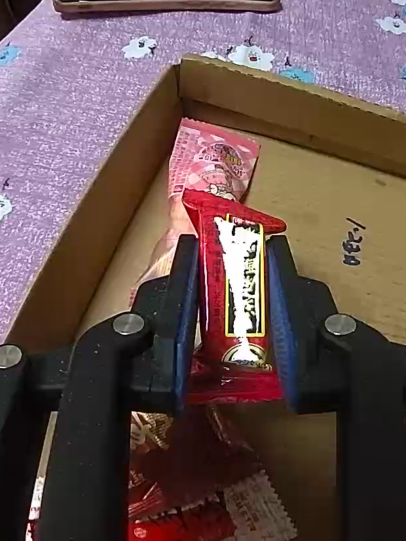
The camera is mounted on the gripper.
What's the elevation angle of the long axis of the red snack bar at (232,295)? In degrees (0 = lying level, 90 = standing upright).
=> 4 degrees.
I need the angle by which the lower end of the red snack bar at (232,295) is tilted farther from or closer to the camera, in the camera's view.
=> 12 degrees closer.
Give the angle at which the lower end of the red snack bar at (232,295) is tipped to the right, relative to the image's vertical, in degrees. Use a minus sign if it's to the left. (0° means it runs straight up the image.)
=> 1
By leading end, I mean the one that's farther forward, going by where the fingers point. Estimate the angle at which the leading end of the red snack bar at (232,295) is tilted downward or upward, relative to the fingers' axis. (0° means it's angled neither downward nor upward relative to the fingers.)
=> 42 degrees up.
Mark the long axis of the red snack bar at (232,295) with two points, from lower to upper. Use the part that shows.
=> (234,402) and (230,188)
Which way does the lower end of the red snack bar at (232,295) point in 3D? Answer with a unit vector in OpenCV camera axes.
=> [-0.01, 0.97, -0.25]
